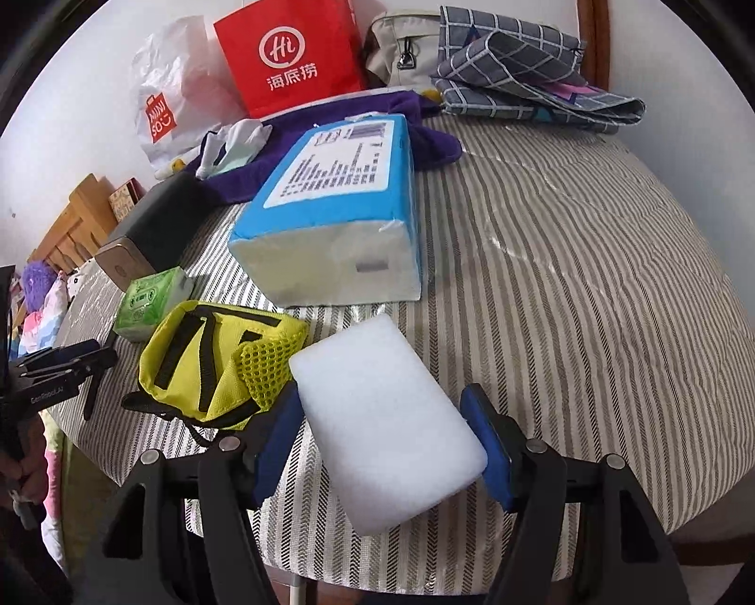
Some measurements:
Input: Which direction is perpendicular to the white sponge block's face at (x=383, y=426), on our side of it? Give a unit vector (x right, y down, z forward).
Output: (-0.15, -0.69, -0.71)
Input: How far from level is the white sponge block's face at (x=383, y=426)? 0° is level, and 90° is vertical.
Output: 7 degrees
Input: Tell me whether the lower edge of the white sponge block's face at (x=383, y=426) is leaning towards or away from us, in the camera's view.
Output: towards
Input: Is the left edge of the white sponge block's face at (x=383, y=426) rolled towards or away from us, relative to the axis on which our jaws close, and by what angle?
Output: away by 8 degrees
